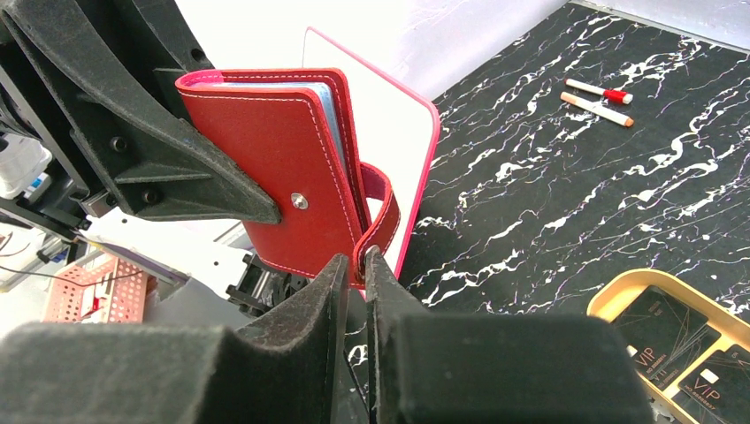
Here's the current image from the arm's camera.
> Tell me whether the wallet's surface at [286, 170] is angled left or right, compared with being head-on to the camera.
left
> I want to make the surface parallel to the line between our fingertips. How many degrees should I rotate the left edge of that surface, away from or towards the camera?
turn it 25° towards the camera
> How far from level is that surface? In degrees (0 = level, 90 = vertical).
71°
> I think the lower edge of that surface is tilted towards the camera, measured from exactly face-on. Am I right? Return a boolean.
false
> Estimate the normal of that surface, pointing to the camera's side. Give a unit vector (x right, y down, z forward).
[-0.41, 0.61, -0.68]
